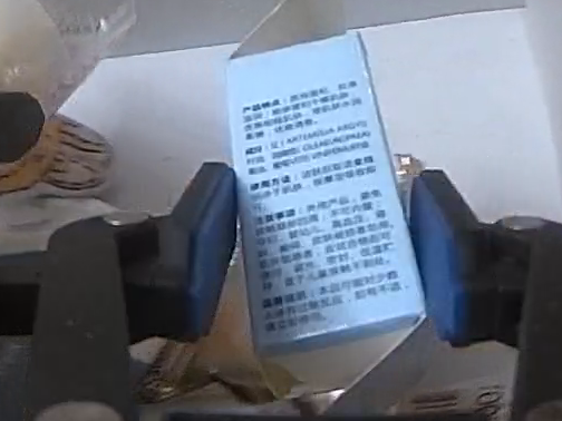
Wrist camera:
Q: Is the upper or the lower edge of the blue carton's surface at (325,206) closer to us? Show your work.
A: Normal (right, down, forward): [-0.22, -0.48, -0.85]
Result: Lower.
